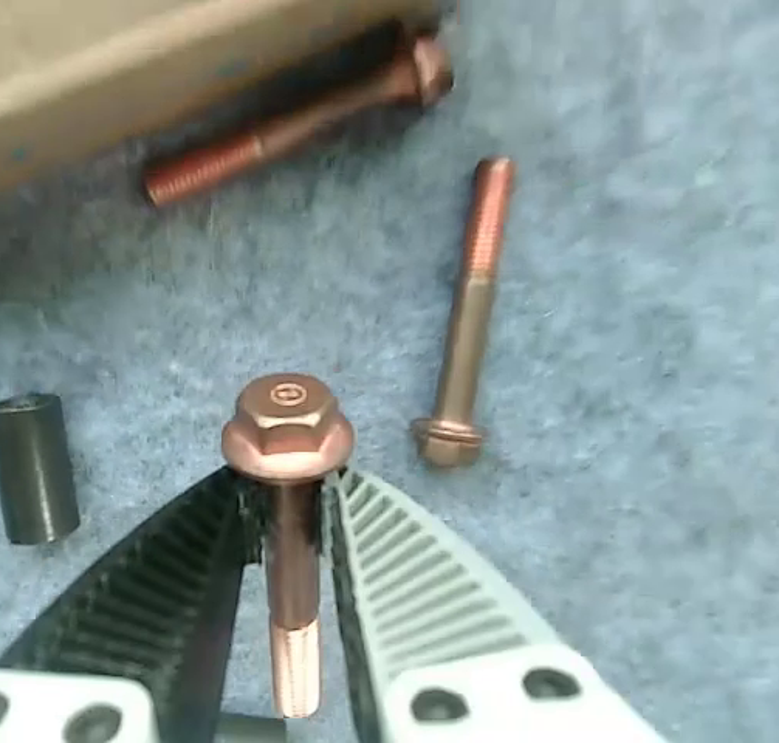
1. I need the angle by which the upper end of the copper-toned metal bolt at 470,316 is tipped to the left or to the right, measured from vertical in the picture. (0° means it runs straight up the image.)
to the right by 10°
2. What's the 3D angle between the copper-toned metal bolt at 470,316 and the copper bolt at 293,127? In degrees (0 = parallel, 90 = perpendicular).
59°
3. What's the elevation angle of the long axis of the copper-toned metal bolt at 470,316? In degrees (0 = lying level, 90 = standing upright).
6°
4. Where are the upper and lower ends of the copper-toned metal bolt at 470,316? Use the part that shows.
498,157 and 444,466
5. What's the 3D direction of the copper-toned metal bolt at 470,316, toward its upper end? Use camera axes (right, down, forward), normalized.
(0.16, -0.99, -0.05)
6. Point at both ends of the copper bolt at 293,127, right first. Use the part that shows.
448,56 and 146,195
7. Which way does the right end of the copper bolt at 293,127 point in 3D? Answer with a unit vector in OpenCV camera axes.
(0.93, -0.37, -0.02)
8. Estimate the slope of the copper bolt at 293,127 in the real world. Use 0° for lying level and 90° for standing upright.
5°
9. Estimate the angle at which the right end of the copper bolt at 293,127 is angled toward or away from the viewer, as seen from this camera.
toward the viewer by 1°
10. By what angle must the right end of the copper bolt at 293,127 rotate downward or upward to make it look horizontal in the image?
turn it downward by 25°
